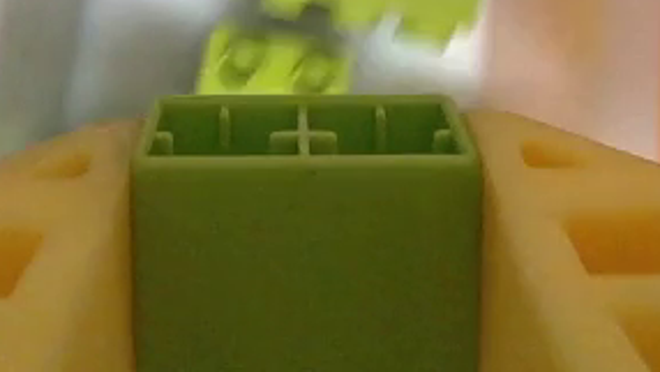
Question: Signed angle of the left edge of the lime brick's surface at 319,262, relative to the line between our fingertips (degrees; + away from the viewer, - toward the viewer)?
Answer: -2

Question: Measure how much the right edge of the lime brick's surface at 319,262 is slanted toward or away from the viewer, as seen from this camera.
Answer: away by 4 degrees

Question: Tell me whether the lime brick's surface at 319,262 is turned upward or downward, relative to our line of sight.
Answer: down

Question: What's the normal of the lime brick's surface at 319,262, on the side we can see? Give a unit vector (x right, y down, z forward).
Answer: x=0.07, y=0.44, z=-0.89

